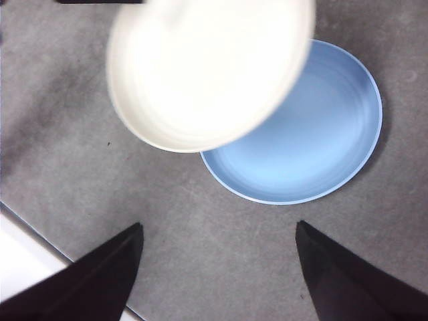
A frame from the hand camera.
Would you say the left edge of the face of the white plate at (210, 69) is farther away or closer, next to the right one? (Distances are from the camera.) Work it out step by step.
Normal (right, down, forward): [-0.42, 0.04, -0.91]
Result: Farther away

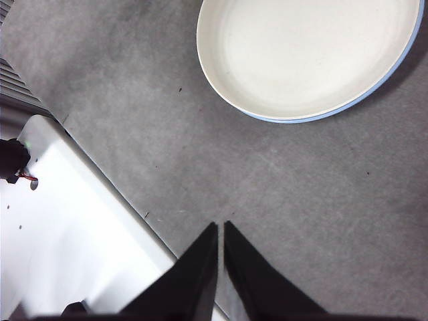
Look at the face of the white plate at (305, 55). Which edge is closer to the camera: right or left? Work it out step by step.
Normal (right, down, forward): [-0.49, -0.18, -0.85]
Result: The right edge

